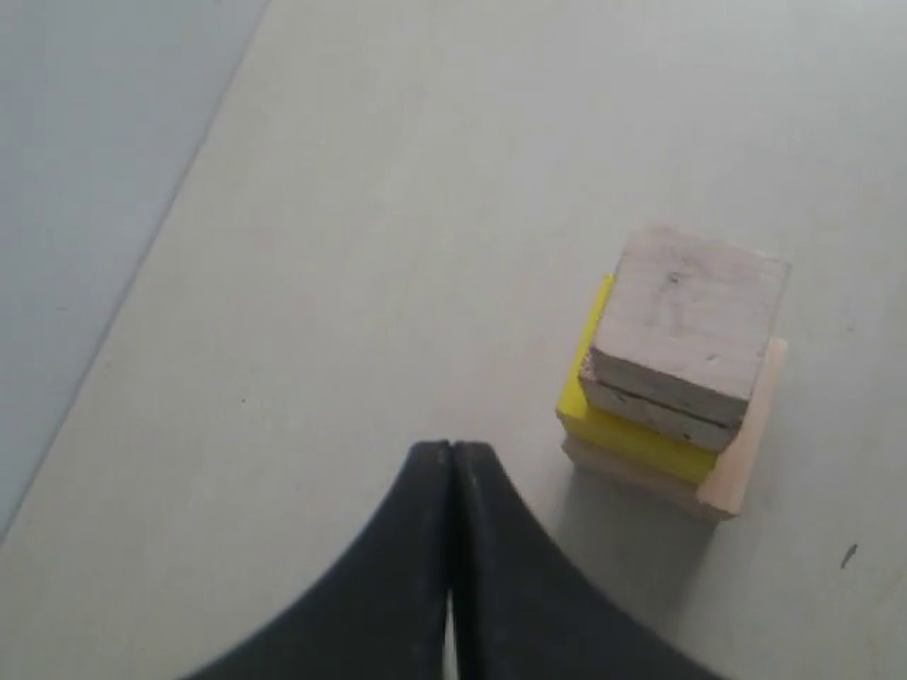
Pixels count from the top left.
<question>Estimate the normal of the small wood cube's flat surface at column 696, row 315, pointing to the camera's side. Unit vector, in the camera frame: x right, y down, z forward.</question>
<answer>(-0.21, -0.24, -0.95)</answer>
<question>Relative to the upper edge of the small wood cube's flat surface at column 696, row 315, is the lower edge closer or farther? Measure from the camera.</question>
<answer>closer</answer>
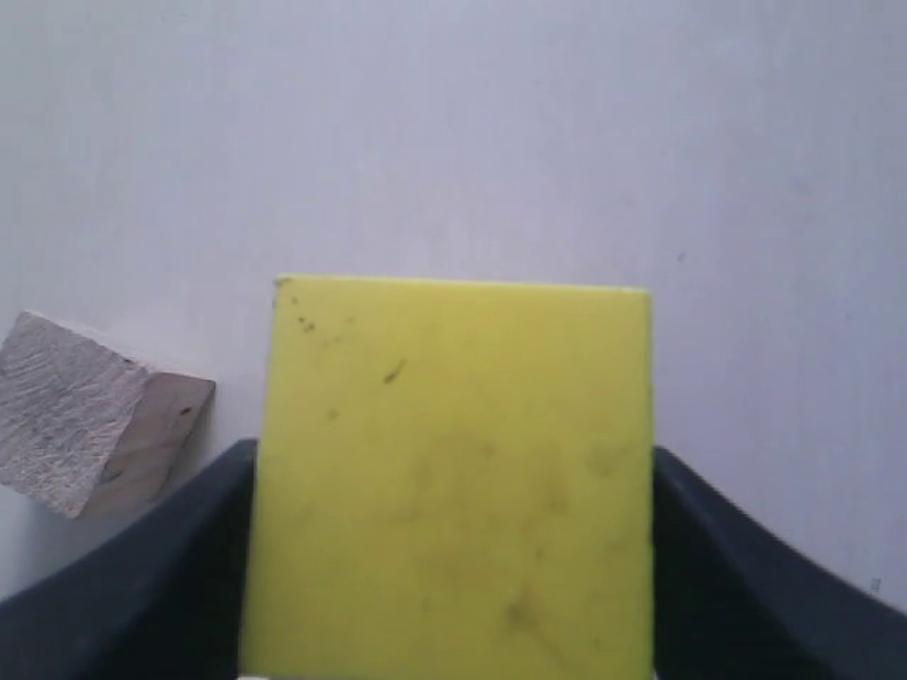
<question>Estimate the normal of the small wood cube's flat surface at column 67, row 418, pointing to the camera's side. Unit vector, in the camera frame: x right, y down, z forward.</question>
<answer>(-0.03, -0.13, -0.99)</answer>
